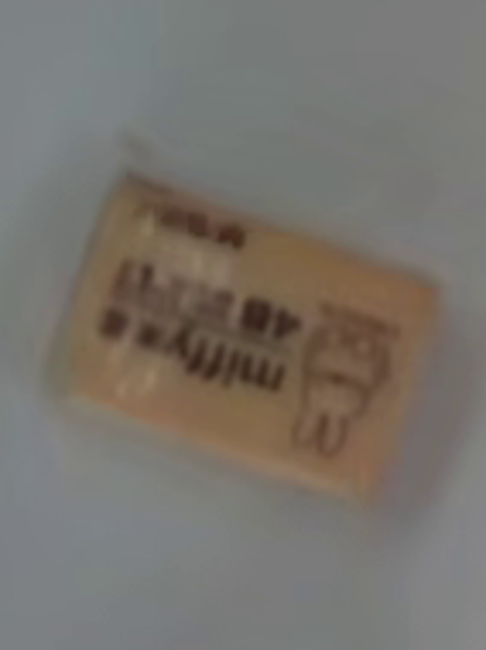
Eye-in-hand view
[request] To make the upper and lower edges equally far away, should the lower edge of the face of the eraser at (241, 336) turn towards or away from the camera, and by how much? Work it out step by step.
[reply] Normal (right, down, forward): [0.15, -0.03, -0.99]
Result: turn it away from the camera by 2 deg
